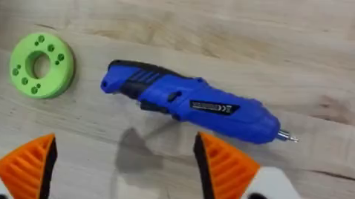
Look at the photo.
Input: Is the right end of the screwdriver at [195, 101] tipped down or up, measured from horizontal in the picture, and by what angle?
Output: down by 21°
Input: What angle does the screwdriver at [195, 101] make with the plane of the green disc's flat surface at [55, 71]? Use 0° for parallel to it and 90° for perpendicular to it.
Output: 11°
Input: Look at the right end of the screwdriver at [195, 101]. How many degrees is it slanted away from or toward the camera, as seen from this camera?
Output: toward by 12°
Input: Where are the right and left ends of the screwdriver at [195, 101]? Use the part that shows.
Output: [297, 141] and [107, 67]
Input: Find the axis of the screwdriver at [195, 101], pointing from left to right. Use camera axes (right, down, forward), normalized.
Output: x=0.90, y=0.37, z=-0.25
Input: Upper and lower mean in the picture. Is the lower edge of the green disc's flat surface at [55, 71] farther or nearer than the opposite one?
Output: nearer
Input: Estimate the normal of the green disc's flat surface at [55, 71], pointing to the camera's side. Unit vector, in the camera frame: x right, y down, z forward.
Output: x=-0.02, y=-0.10, z=-1.00
